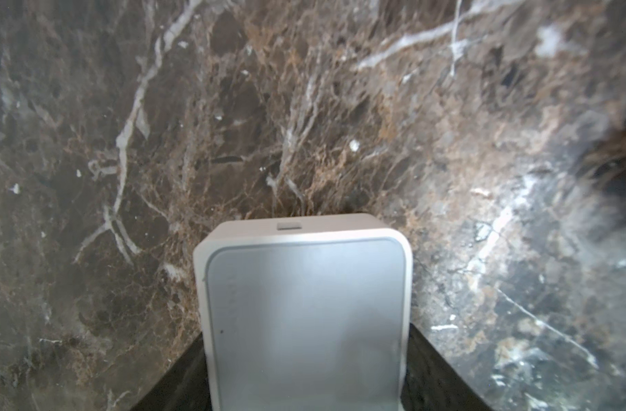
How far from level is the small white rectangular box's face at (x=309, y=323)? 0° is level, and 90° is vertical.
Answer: 17 degrees.
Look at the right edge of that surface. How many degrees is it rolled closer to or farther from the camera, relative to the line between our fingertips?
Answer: 3 degrees farther from the camera.
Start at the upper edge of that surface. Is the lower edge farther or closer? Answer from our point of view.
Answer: Farther.
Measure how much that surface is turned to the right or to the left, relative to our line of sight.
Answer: 4 degrees to the right.
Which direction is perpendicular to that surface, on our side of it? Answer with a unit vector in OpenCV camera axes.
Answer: x=0.07, y=0.18, z=-0.98
